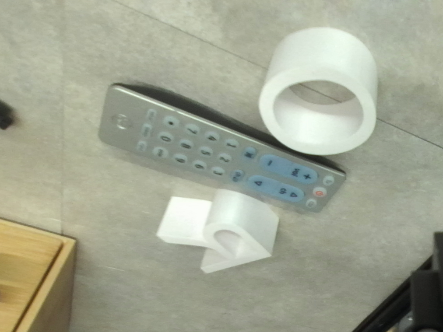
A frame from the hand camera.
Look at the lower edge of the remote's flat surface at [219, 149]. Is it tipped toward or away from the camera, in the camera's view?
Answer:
Away from the camera.
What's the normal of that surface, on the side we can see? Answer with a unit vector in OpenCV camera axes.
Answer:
[-0.16, 0.70, -0.70]
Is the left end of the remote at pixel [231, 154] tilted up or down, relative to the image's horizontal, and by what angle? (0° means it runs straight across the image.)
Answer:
22 degrees up.
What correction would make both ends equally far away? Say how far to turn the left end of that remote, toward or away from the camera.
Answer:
Turn it 8 degrees away from the camera.
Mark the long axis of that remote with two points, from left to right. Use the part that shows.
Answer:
[103, 103] and [337, 196]
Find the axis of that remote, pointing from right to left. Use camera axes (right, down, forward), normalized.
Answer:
[-0.93, -0.35, -0.12]
